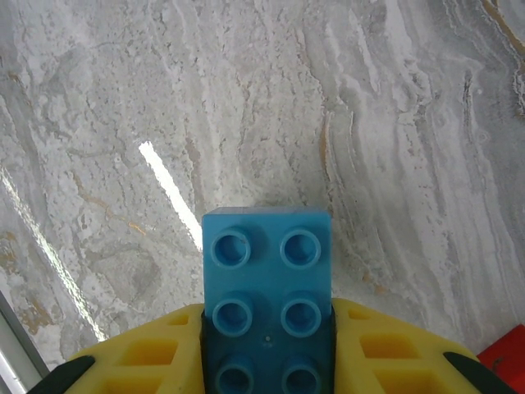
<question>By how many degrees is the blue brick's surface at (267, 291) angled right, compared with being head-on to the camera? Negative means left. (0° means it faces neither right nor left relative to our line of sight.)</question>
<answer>-2</answer>
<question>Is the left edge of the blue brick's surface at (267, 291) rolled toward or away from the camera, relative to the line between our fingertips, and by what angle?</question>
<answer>away from the camera by 2°</answer>
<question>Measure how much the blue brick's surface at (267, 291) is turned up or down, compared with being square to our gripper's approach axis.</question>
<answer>up by 23°</answer>
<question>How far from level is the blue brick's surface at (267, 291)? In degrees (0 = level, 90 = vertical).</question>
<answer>8°</answer>
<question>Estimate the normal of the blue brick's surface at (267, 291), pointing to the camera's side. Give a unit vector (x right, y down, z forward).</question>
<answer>[-0.04, 0.05, -1.00]</answer>
